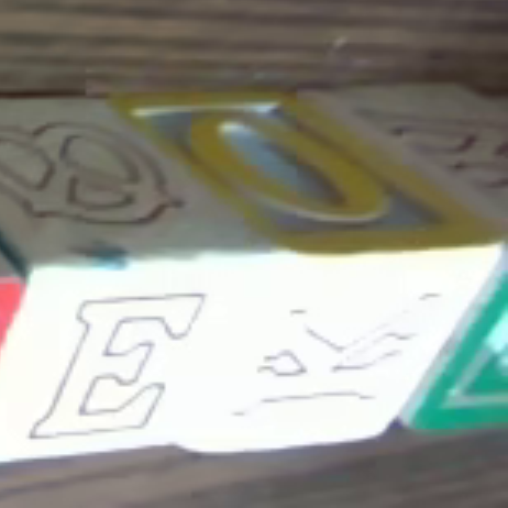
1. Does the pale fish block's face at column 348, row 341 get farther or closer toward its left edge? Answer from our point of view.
Closer.
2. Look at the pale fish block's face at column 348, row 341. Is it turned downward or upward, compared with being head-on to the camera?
Downward.
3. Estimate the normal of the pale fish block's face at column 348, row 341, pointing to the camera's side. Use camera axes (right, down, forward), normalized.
[0.62, 0.61, -0.49]
